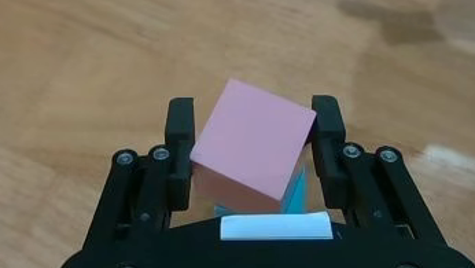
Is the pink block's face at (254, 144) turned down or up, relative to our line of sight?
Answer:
up
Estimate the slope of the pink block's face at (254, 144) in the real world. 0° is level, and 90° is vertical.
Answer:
3 deg
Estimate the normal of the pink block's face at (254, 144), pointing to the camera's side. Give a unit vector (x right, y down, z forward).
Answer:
[-0.02, -0.45, -0.89]
